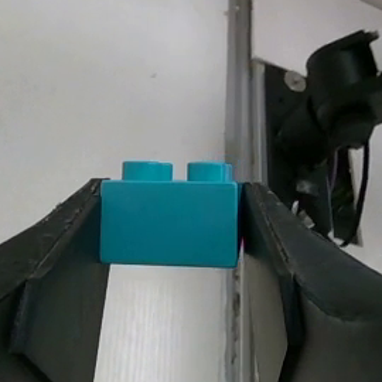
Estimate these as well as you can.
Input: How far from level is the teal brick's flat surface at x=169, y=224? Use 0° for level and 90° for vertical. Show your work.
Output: Normal (right, down, forward): x=-0.09, y=-0.02, z=-1.00
Up: x=0.45, y=-0.40, z=-0.80
Result: 41°
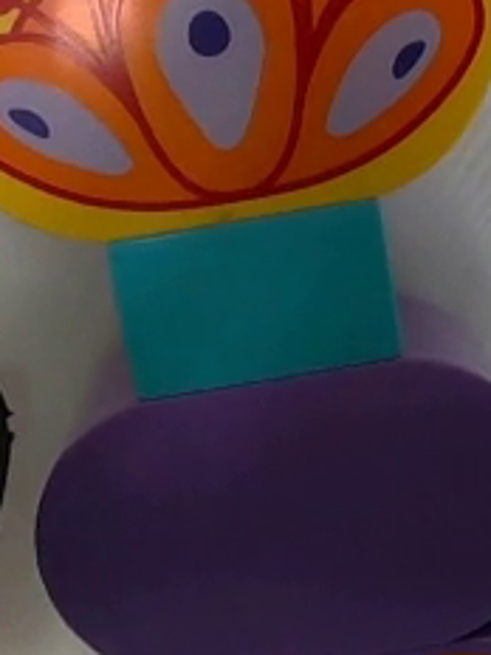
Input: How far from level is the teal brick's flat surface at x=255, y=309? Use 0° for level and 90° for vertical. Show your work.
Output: Normal (right, down, forward): x=-0.03, y=0.23, z=-0.97
Up: x=0.01, y=0.40, z=-0.92
Result: 10°
